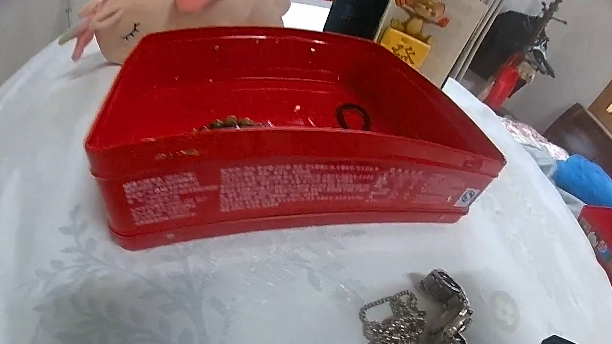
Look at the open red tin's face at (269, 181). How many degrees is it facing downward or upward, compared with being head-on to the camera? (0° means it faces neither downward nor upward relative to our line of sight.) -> 41° down
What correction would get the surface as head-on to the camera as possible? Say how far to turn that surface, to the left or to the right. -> Turn it 16° left
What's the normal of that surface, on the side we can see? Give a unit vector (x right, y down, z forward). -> (0.28, 0.63, -0.73)
